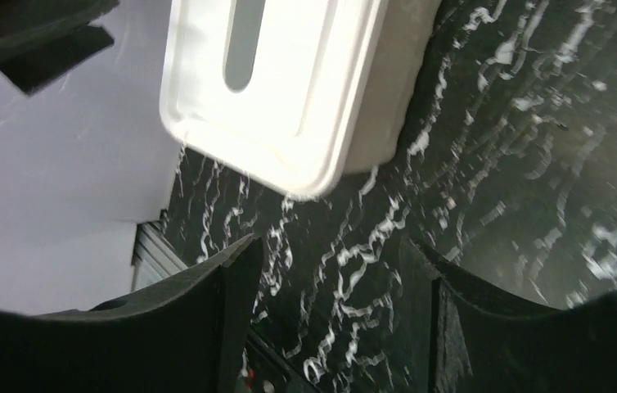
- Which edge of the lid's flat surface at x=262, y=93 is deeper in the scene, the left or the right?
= left
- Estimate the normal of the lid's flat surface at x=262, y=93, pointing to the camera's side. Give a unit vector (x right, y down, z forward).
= [-0.63, 0.09, -0.77]
